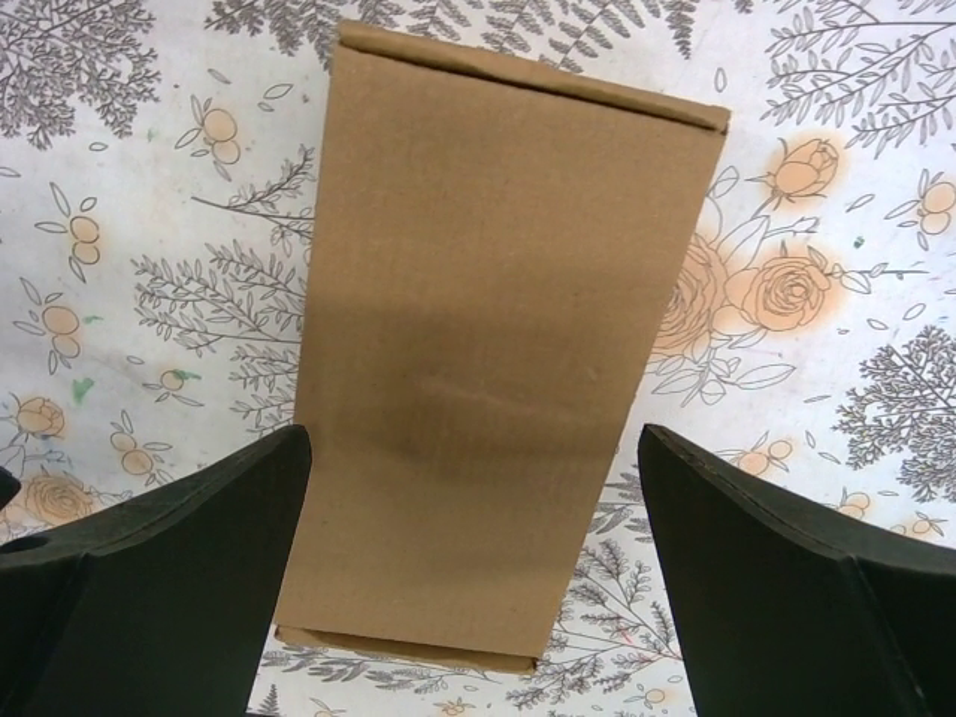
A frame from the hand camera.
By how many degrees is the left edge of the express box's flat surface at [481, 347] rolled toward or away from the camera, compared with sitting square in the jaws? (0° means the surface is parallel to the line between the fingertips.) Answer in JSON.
{"direction": "toward", "degrees": 1}
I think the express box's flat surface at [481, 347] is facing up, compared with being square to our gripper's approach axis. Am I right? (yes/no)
yes
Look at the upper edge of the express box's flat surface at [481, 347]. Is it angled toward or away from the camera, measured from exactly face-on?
toward
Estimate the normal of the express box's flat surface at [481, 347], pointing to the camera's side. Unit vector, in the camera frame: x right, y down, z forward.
x=0.00, y=0.39, z=-0.92
